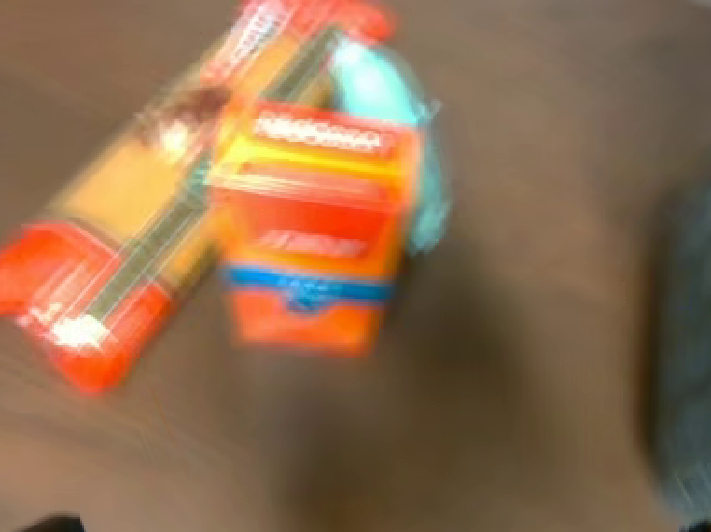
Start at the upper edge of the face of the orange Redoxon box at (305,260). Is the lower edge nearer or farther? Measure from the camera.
Farther.
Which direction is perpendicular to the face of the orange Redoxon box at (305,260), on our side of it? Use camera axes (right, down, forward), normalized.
(-0.09, 0.86, -0.50)
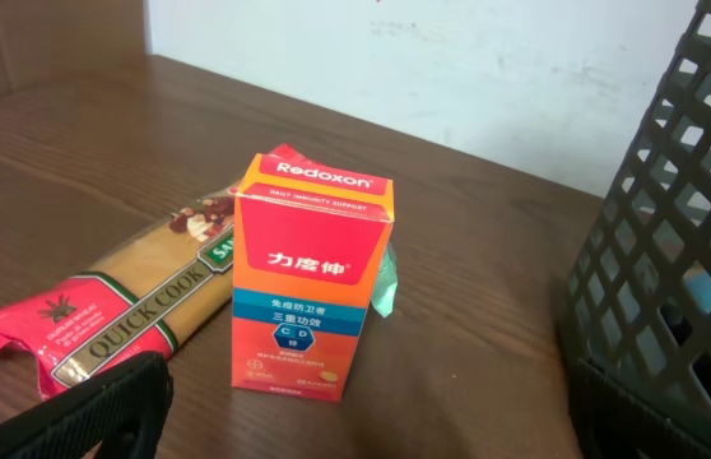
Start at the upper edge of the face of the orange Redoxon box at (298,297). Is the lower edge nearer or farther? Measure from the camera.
Farther.
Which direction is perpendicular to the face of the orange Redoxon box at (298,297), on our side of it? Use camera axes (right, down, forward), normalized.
(-0.04, 0.60, -0.80)
